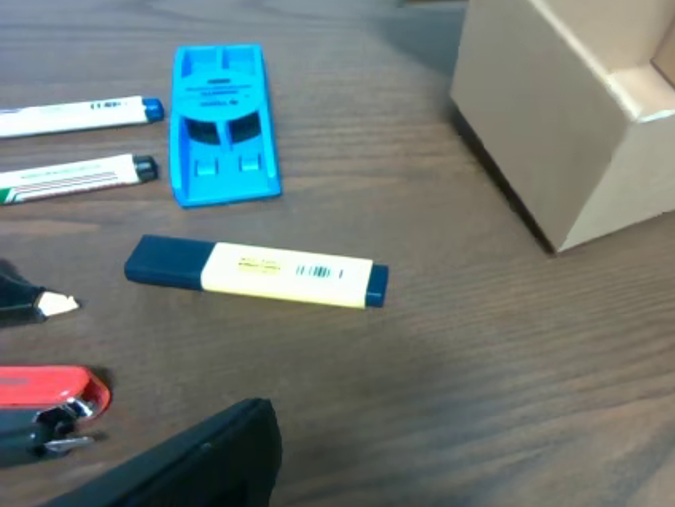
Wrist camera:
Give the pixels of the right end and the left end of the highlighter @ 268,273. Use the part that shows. 386,288 and 126,256
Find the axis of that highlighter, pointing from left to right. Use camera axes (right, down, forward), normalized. [0.97, 0.14, -0.19]
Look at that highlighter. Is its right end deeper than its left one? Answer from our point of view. No
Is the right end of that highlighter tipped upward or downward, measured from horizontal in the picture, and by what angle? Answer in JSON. {"direction": "down", "degrees": 7}
